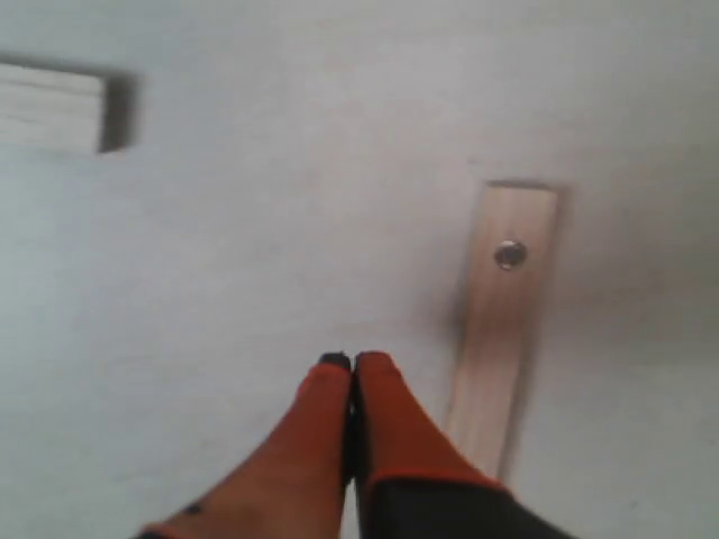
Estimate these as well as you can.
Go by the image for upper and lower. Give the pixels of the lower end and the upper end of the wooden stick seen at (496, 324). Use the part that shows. (472, 471) and (519, 186)
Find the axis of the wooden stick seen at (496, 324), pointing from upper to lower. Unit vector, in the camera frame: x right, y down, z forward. [-0.09, 0.95, 0.29]
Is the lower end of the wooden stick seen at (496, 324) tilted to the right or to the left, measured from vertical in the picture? left
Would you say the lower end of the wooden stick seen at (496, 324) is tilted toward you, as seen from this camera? no
